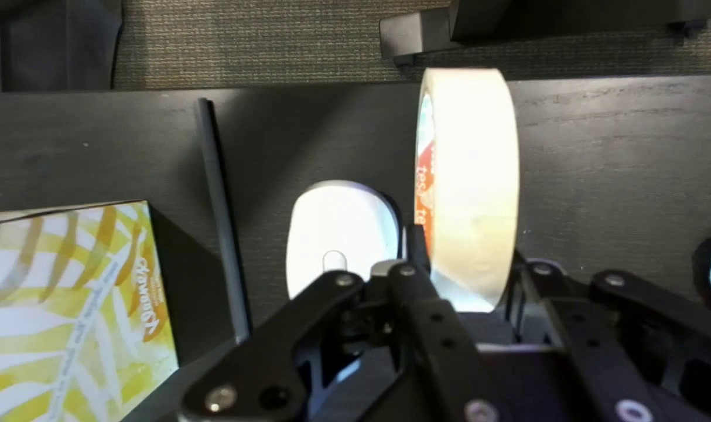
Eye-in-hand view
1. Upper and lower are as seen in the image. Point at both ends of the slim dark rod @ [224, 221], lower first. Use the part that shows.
[245, 341] and [201, 98]
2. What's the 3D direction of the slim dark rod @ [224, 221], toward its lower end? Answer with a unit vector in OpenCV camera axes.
[0.14, 0.99, 0.10]
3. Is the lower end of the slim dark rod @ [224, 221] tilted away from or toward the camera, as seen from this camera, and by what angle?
Away by 4°
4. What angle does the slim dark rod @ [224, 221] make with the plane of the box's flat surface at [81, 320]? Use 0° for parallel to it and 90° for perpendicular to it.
2°
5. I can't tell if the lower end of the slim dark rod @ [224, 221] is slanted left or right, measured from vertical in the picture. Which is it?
Right
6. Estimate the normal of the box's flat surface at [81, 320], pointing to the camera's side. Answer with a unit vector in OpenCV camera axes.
[0.98, -0.10, -0.14]
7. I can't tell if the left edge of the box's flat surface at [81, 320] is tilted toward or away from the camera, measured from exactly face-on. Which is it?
Toward
